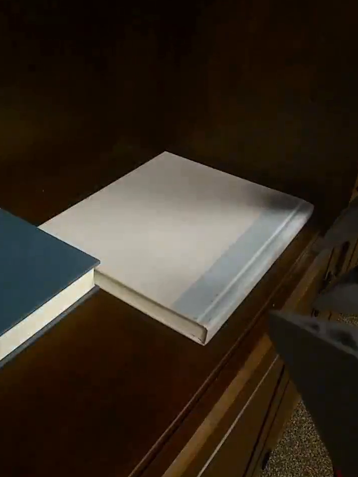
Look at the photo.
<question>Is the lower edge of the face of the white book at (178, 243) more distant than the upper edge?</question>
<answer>No.</answer>
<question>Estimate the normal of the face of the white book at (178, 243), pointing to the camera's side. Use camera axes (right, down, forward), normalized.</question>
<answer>[0.11, -0.81, -0.58]</answer>
